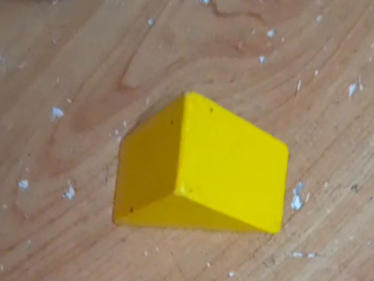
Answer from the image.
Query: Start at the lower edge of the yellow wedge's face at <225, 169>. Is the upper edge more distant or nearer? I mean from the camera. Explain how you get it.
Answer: Normal (right, down, forward): [0.55, -0.28, -0.78]
Result: More distant
